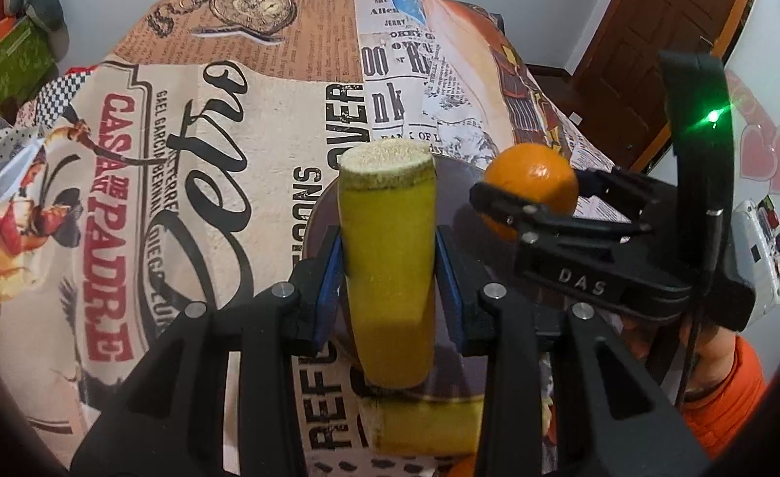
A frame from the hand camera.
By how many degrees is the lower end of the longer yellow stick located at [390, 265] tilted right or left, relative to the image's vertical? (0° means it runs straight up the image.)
right by 3 degrees
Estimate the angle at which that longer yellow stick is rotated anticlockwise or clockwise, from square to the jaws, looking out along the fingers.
anticlockwise by 3 degrees
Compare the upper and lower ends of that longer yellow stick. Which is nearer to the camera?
the upper end
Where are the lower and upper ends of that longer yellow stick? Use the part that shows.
[397, 388] and [385, 139]
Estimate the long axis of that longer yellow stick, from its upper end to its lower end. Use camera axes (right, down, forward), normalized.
(0.04, 0.89, 0.45)
